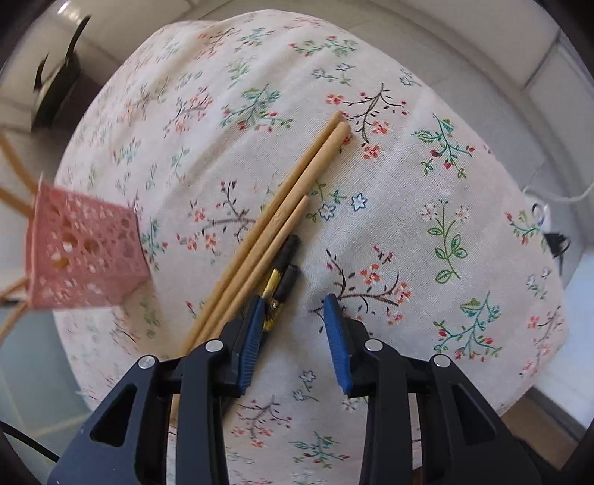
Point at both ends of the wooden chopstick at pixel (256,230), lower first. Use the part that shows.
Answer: (181,355) and (341,112)
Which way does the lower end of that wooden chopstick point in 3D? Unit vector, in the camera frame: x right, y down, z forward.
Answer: (-0.56, 0.82, 0.06)
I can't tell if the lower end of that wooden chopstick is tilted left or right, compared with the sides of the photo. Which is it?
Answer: left
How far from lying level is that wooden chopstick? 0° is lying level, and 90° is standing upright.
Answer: 1 degree
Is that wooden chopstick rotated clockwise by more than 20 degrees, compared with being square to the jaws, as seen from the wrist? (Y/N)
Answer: Y
